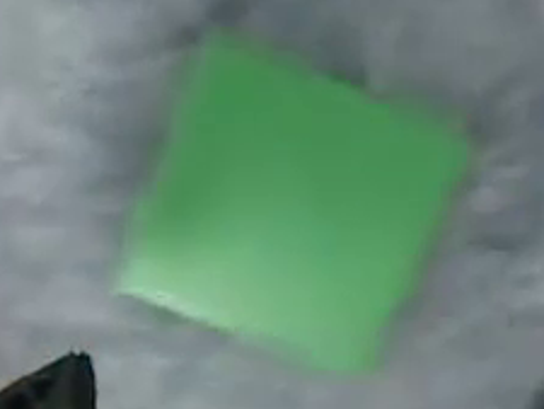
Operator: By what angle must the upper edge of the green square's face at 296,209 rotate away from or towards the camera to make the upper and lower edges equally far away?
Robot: Turn it away from the camera by 10°
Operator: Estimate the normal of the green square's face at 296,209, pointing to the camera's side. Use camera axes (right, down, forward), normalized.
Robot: x=-0.01, y=0.17, z=-0.99
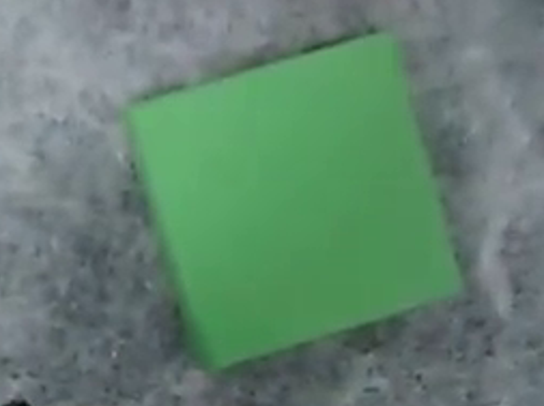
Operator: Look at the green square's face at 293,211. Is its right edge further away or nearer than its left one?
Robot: Further away
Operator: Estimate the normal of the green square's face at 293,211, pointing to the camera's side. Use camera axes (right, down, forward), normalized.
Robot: x=0.23, y=-0.05, z=-0.97
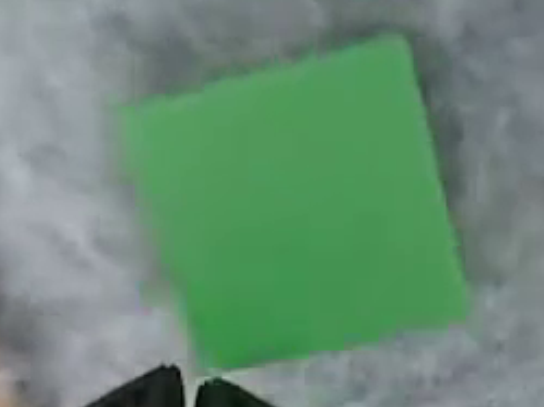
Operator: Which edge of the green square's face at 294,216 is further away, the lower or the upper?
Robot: The lower edge
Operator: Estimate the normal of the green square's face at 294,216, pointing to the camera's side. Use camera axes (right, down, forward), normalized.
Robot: x=-0.06, y=0.29, z=-0.96
